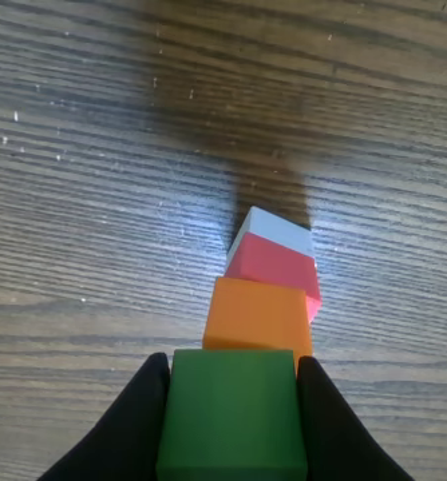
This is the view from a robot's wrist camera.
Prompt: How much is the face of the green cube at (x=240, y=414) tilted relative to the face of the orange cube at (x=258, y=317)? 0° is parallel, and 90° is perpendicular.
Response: 9°.

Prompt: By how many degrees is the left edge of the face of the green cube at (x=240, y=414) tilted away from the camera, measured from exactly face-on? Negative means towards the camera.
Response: 2

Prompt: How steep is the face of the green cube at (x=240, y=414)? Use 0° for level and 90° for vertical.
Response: 76°.

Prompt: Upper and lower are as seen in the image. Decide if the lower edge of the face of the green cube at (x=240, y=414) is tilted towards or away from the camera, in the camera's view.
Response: Towards.

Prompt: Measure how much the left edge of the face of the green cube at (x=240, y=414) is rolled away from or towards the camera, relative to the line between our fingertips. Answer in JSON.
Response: {"direction": "away", "degrees": 3}

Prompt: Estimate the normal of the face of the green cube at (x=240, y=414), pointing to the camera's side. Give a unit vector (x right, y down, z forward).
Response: x=-0.06, y=-0.77, z=-0.64

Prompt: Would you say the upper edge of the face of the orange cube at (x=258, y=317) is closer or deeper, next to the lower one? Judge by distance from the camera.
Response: Deeper.

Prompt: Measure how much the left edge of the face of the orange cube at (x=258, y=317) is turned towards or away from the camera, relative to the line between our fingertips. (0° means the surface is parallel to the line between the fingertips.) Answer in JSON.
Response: {"direction": "towards", "degrees": 6}

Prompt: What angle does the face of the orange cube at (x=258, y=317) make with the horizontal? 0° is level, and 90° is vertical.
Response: 77°.

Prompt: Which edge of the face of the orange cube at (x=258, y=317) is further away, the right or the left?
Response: Right.

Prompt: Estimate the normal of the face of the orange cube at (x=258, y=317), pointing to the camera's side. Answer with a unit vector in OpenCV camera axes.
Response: x=0.11, y=-0.77, z=-0.63

